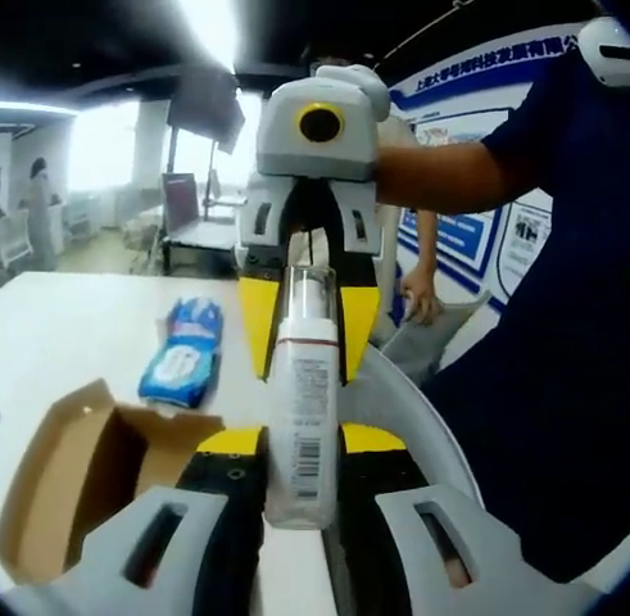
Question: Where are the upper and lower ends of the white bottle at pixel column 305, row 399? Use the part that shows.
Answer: column 309, row 268 and column 299, row 529

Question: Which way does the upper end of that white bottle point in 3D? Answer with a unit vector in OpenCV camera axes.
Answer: (0.02, -0.87, 0.50)

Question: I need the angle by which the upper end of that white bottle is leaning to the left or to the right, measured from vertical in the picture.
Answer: 2 degrees to the right

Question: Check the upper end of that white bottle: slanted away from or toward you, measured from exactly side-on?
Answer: Away from me

